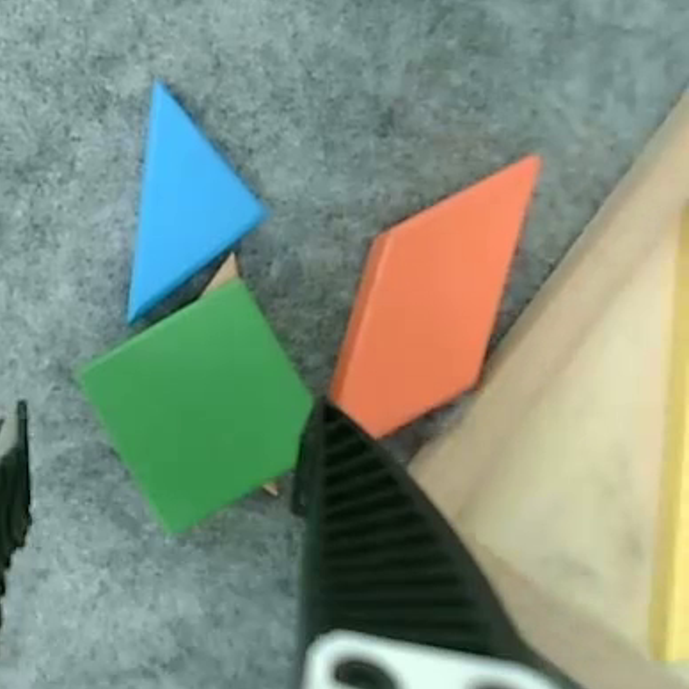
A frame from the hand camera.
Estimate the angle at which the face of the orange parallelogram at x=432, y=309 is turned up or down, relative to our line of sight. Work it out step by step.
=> Normal (right, down, forward): [0.28, 0.03, -0.96]
Result: 0 degrees
